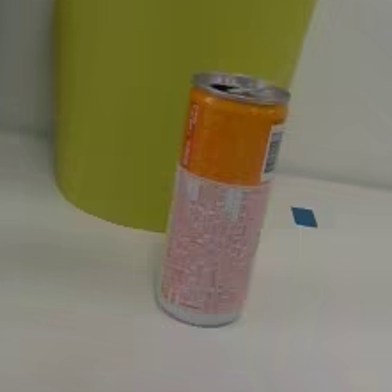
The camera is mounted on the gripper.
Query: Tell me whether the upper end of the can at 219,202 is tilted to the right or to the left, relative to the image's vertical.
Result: to the right
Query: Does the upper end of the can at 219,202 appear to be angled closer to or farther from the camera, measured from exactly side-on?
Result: closer to the camera
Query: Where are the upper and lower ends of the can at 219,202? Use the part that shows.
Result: 243,75 and 196,324
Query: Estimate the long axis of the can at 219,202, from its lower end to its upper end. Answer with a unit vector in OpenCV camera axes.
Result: x=0.15, y=-0.91, z=-0.38
